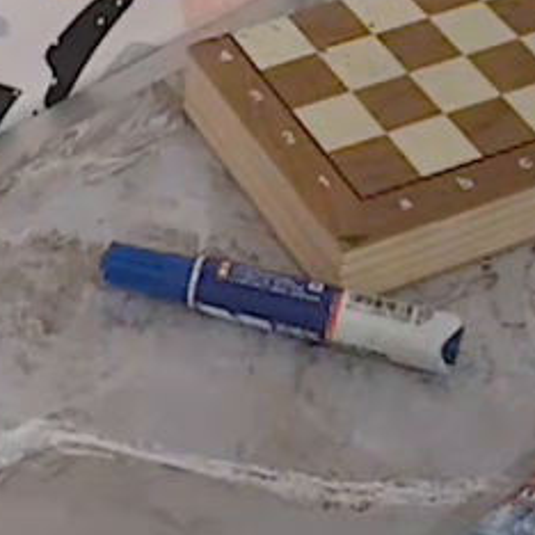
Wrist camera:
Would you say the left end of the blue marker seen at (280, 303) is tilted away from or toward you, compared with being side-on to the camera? Away
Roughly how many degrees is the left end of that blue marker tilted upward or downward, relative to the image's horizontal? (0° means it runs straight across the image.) Up by 14 deg
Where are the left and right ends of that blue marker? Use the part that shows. (102, 259) and (463, 348)
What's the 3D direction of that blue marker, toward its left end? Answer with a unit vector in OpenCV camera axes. (-0.96, -0.22, 0.17)
